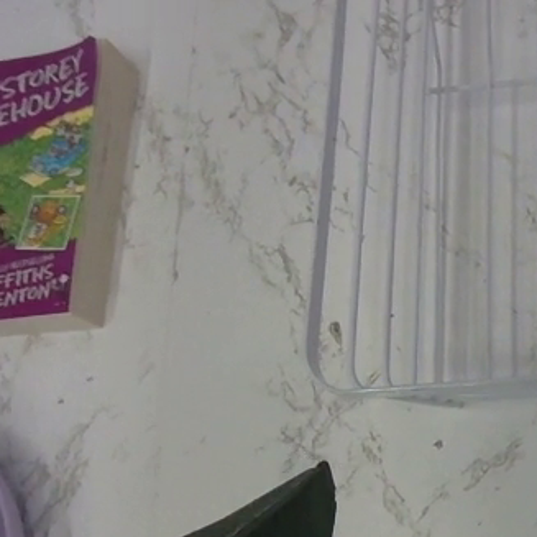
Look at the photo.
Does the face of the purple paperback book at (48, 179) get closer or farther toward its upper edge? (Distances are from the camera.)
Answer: Farther.
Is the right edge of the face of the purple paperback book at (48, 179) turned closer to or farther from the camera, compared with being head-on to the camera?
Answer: Closer.
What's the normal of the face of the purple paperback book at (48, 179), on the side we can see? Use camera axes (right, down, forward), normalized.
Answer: (-0.54, -0.39, -0.75)
